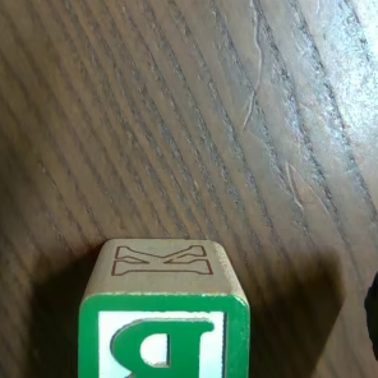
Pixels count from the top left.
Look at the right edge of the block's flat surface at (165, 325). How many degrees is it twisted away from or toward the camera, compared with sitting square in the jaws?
away from the camera by 2°
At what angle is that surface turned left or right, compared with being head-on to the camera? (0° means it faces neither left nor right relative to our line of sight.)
right by 1°
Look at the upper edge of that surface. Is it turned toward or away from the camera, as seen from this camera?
toward the camera
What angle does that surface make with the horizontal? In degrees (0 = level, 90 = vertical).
0°
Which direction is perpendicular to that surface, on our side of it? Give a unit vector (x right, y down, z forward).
x=0.08, y=0.18, z=-0.98
